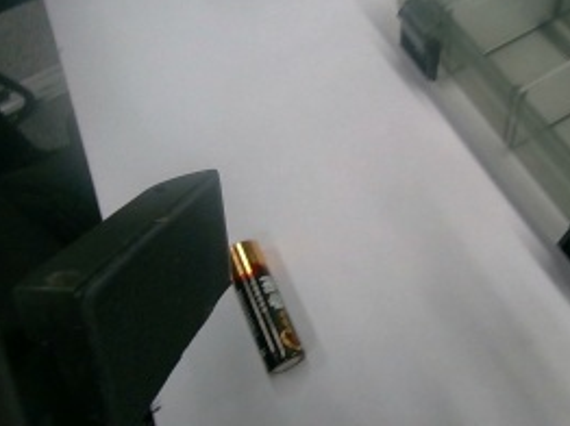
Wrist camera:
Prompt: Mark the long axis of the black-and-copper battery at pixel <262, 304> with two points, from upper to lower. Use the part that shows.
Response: <238, 242> and <288, 368>

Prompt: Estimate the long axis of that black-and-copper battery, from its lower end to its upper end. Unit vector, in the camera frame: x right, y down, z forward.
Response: [-0.36, -0.82, 0.45]

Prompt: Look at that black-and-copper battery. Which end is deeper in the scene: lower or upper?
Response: Upper

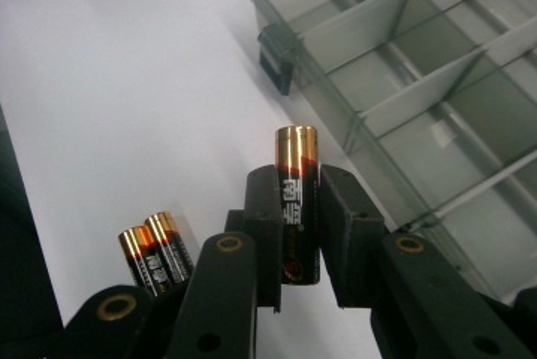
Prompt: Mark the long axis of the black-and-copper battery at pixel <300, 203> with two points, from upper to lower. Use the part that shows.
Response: <297, 126> and <302, 283>

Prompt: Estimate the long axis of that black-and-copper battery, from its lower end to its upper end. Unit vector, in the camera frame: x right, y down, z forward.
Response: [-0.02, -1.00, 0.06]

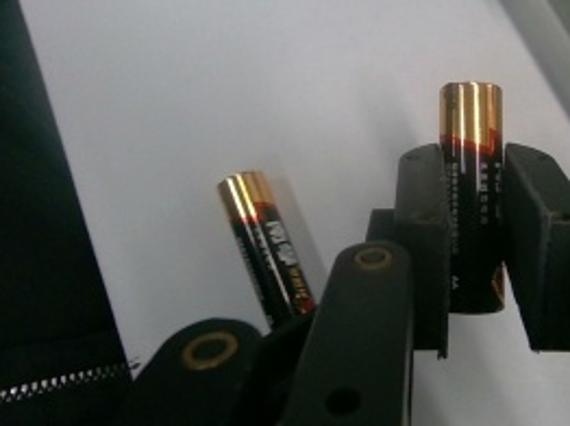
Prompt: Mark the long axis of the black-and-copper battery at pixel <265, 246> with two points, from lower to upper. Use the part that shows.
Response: <294, 319> and <237, 173>

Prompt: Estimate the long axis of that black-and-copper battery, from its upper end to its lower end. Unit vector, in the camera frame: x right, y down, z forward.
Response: [0.36, 0.90, -0.23]

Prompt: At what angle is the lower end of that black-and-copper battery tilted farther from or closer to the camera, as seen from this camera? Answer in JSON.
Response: {"direction": "closer", "degrees": 11}

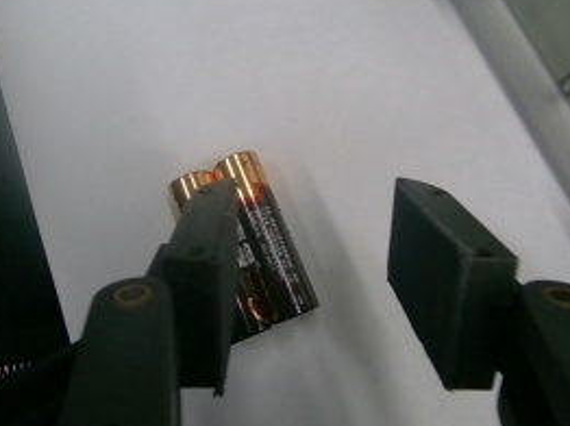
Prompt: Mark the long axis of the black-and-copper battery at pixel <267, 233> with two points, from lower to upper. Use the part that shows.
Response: <296, 315> and <238, 153>

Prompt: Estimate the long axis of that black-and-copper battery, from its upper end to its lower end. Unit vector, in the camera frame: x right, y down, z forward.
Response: [0.34, 0.92, -0.21]

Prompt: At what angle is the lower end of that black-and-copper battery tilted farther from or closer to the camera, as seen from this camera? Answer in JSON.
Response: {"direction": "closer", "degrees": 11}

